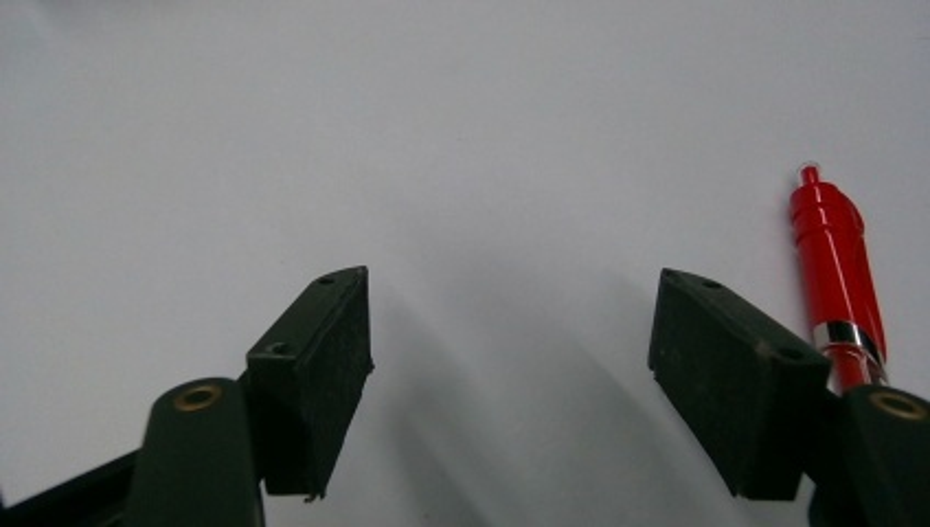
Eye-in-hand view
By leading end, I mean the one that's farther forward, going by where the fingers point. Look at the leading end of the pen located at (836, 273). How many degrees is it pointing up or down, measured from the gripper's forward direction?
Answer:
41° up
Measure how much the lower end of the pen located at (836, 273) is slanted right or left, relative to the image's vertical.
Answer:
12° right
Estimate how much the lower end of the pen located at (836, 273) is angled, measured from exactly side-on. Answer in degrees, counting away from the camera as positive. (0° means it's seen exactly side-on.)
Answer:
-33
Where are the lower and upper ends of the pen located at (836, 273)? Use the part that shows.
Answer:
(860, 389) and (813, 164)
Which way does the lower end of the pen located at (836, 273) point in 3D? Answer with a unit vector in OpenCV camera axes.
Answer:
(-0.22, 0.83, -0.51)
